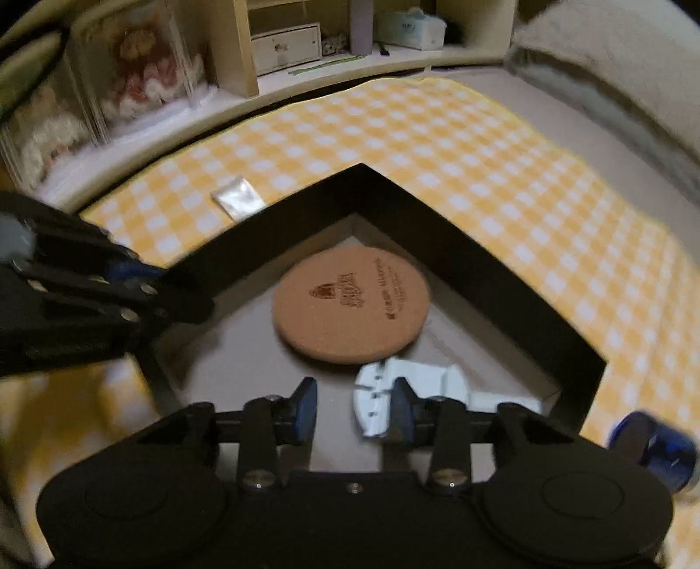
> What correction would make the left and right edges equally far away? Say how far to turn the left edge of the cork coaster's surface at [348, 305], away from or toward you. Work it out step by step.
Normal (right, down, forward): [-0.03, -0.64, -0.76]
Result: turn it 3 degrees toward me
